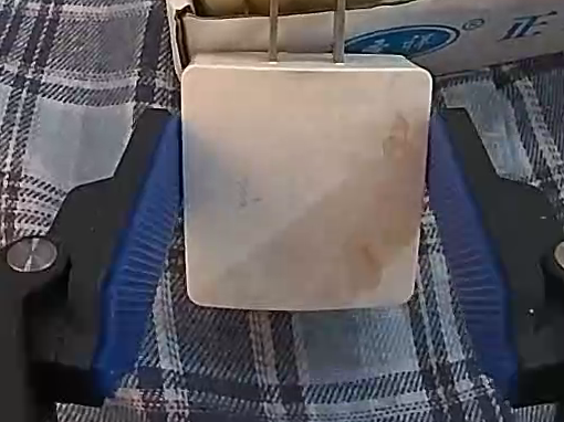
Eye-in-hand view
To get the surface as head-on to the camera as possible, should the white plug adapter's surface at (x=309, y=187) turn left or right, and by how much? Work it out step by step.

Normal (right, down, forward): x=0.01, y=0.29, z=-0.96
Result: Turn it left by 3°

